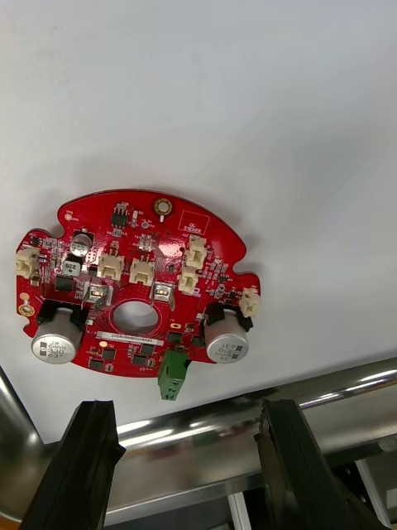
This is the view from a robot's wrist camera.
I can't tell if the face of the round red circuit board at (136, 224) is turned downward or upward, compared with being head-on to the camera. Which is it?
Down
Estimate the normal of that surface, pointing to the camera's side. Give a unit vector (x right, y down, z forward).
x=0.08, y=0.55, z=-0.83
